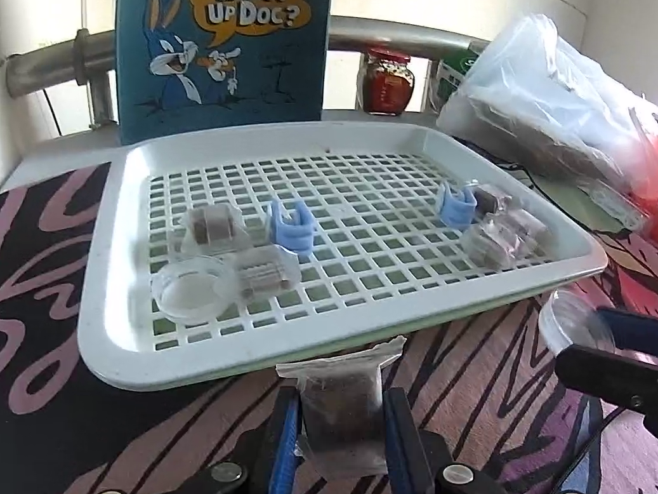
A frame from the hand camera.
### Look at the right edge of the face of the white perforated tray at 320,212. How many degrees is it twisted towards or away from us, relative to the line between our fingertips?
away from us by 5 degrees

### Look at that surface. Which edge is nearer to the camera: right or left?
the left edge

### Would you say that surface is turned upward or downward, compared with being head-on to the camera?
upward

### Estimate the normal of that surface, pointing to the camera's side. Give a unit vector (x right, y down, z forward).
x=0.09, y=-0.82, z=-0.56

